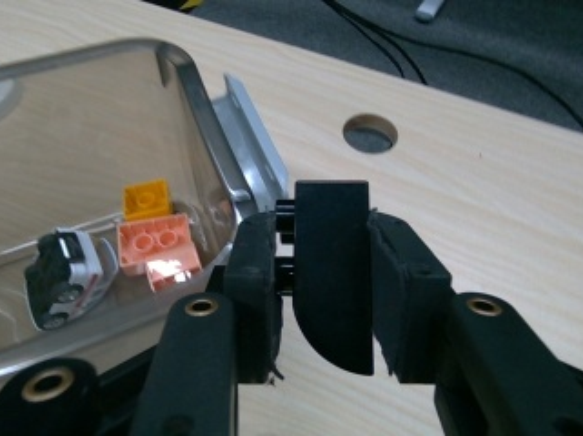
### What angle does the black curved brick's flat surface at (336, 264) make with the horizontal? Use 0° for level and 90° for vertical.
23 degrees

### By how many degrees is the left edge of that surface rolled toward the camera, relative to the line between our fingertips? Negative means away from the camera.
0

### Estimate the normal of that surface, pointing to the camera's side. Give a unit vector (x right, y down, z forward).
x=0.02, y=-0.15, z=-0.99

